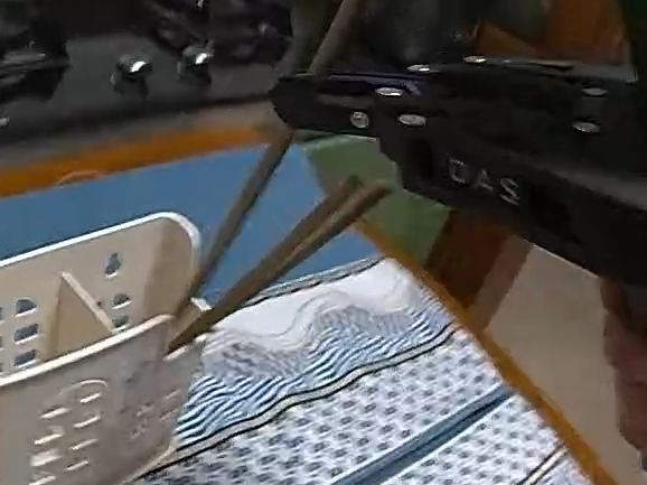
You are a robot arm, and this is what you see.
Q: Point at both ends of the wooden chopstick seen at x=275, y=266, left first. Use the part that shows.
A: x=165, y=350 and x=382, y=179
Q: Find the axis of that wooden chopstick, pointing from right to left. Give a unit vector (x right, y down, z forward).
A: [-0.73, 0.55, 0.40]
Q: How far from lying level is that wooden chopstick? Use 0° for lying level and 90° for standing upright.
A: 63°
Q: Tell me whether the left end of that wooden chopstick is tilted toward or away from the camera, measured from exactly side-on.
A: away
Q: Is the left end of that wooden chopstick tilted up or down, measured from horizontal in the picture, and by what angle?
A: 38° down
